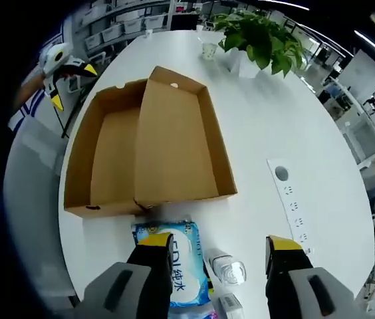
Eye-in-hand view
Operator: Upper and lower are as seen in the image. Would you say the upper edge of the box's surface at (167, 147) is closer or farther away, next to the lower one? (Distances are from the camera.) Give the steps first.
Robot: Normal (right, down, forward): (0.55, -0.44, -0.71)
Result: farther away
